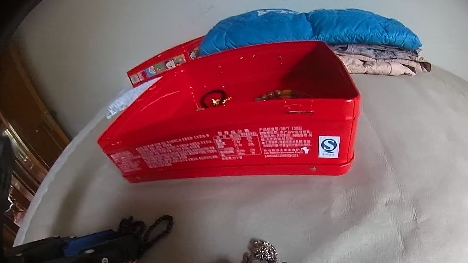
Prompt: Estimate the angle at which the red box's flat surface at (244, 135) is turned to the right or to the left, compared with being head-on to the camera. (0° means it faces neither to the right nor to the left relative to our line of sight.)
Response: 14 degrees left

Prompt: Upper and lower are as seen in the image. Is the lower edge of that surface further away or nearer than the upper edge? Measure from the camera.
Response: further away

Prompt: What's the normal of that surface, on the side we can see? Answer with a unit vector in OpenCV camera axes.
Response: (-0.23, 0.57, -0.79)

